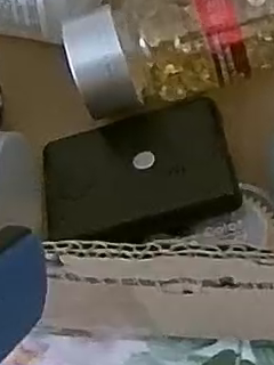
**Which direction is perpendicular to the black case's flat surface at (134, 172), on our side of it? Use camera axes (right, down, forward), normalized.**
x=-0.25, y=-0.56, z=-0.79

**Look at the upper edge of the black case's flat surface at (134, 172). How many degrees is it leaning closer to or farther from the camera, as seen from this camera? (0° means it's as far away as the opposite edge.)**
farther by 36 degrees

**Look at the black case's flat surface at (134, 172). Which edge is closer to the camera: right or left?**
right

